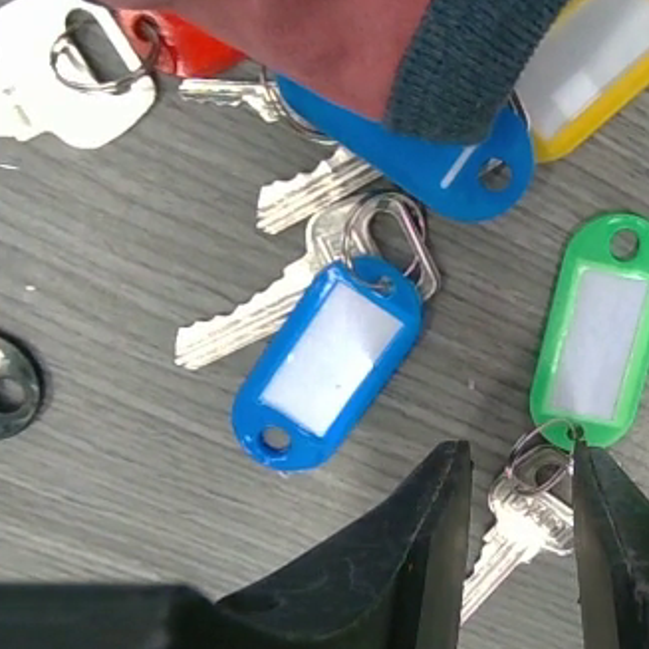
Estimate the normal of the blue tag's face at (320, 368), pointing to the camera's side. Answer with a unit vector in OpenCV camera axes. [-0.19, 0.29, -0.94]
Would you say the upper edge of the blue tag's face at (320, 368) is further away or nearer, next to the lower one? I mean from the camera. Nearer
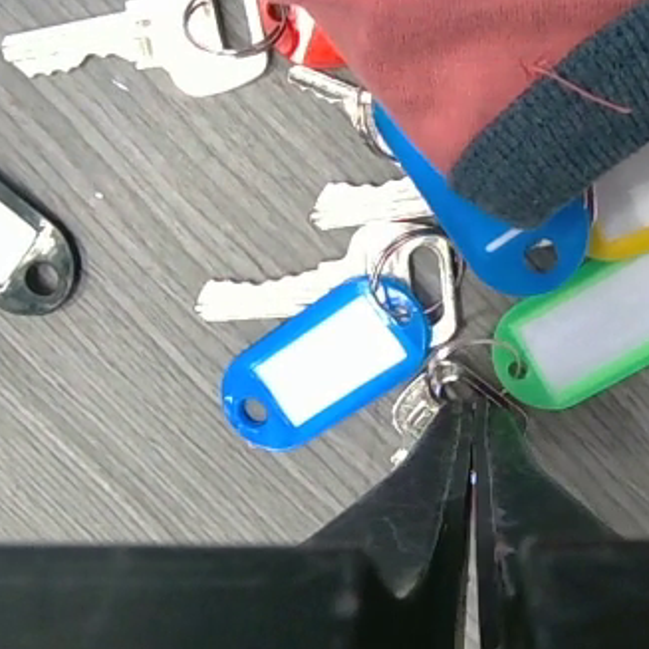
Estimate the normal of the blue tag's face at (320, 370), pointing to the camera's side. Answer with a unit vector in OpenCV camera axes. [-0.37, 0.28, -0.89]
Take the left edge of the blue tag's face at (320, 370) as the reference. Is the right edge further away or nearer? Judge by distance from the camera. Nearer
